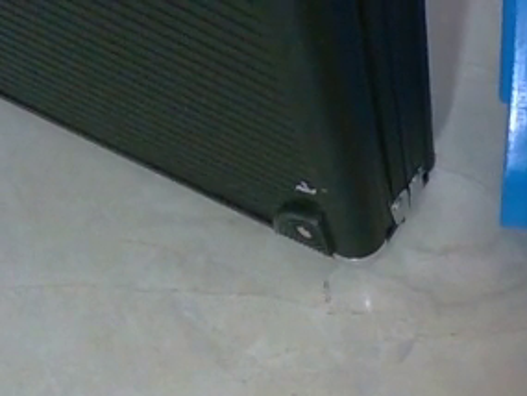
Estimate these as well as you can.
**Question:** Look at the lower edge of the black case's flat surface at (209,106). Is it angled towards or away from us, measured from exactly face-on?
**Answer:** away

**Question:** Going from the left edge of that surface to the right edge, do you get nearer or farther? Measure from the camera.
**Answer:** nearer

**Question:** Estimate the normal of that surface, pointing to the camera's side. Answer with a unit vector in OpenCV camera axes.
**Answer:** x=-0.54, y=0.75, z=-0.39

